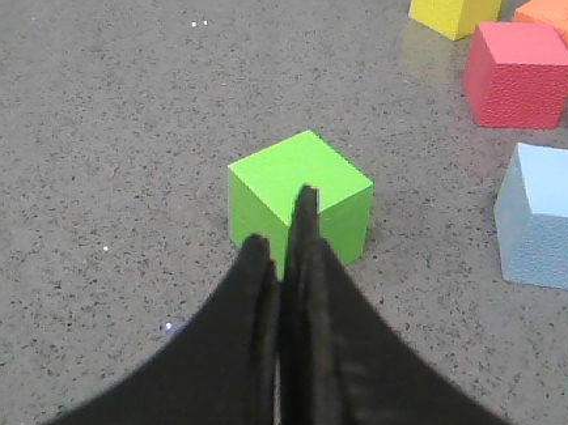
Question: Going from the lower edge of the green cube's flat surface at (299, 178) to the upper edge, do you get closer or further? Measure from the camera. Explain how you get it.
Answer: Normal (right, down, forward): x=0.04, y=-0.70, z=-0.72
Result: Further

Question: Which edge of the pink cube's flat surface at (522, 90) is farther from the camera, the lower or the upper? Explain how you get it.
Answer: Normal (right, down, forward): x=-0.01, y=0.72, z=-0.69
Result: Lower

